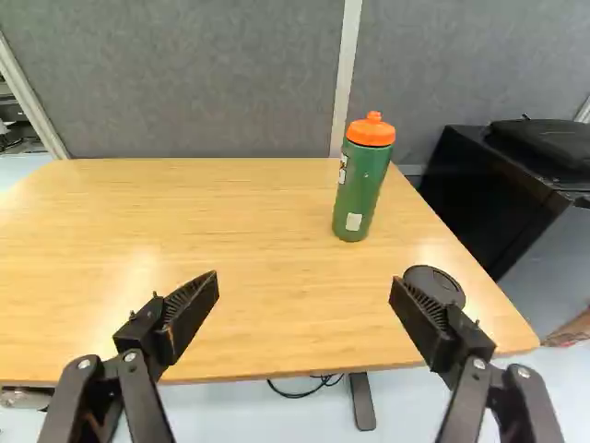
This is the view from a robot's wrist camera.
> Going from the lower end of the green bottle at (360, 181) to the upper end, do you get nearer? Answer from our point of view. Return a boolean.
true
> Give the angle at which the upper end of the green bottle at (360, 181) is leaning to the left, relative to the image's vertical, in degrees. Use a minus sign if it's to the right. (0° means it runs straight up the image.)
-12
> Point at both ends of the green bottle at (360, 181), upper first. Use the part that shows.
(375, 111) and (347, 241)
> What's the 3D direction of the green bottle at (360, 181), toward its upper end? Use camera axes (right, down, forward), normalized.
x=0.01, y=-0.80, z=-0.60
